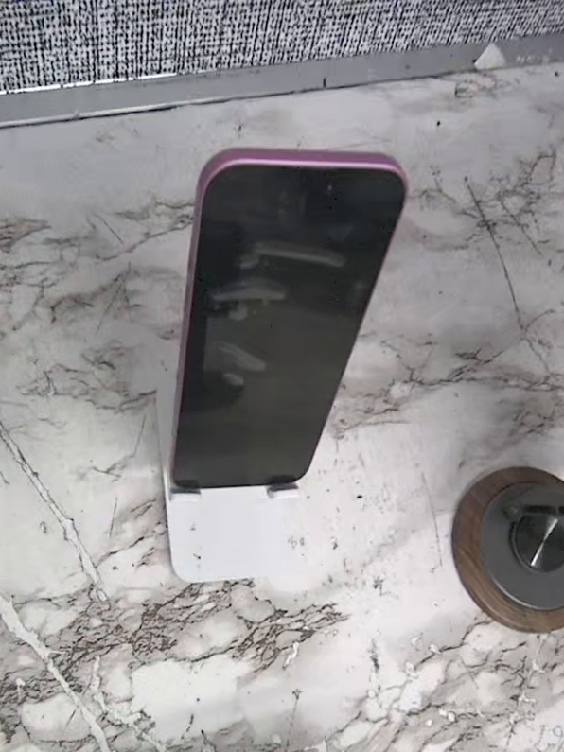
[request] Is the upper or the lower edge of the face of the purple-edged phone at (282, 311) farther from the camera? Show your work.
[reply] Normal (right, down, forward): (0.24, 0.66, -0.72)
Result: The lower edge
